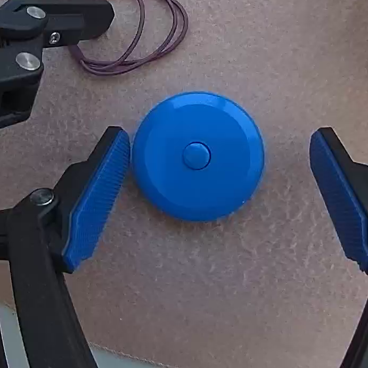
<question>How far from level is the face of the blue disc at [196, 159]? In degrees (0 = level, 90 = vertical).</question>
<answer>1 deg</answer>
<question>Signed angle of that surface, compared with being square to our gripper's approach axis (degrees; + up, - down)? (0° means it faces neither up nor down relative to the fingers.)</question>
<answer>33</answer>
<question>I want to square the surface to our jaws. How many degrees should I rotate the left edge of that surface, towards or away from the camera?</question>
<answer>Turn it 1 deg towards the camera</answer>
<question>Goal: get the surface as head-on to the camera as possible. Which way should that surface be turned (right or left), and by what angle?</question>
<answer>Turn it 5 deg right</answer>
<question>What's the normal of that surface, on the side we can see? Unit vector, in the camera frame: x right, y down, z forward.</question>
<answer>[-0.12, 0.10, -0.99]</answer>
